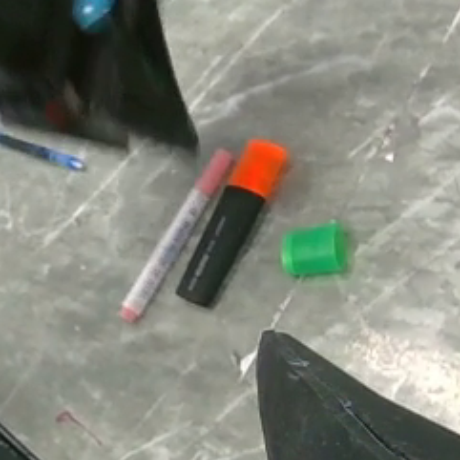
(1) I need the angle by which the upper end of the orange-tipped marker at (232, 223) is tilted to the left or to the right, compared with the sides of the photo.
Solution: 27 degrees right
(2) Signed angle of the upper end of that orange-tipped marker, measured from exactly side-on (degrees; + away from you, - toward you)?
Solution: 11
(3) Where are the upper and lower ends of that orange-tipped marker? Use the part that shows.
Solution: (273, 142) and (192, 303)
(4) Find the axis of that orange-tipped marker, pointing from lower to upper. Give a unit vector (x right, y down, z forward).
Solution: x=0.44, y=-0.88, z=0.18
